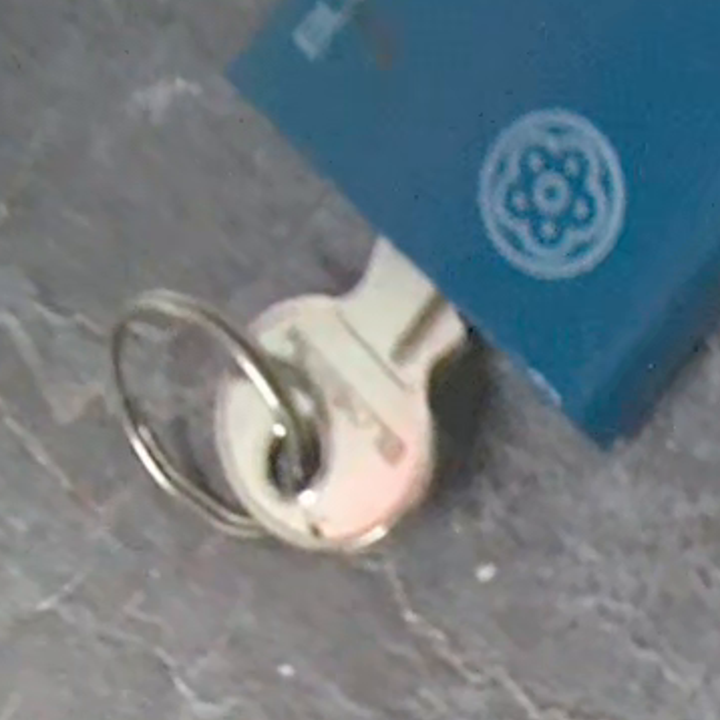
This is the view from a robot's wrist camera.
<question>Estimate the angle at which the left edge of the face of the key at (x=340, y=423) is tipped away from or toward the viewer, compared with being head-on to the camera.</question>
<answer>32° away from the viewer.</answer>
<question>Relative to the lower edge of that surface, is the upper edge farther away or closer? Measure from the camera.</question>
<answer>Farther away.</answer>
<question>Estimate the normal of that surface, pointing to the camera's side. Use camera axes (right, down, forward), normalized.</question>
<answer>[-0.51, -0.29, -0.81]</answer>
